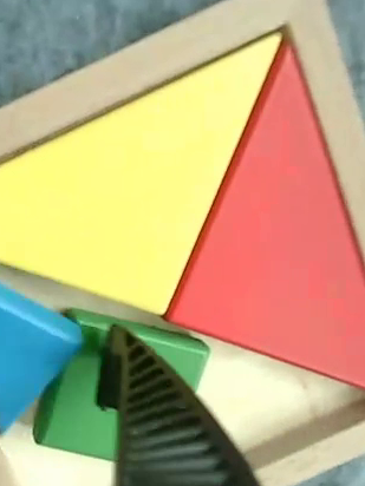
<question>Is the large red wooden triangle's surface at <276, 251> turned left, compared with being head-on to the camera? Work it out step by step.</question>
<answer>Normal (right, down, forward): [0.38, 0.18, -0.91]
Result: nope</answer>
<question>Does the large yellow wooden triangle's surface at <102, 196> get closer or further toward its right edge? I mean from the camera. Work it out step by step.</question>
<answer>Normal (right, down, forward): [0.36, 0.17, -0.92]
Result: further</answer>
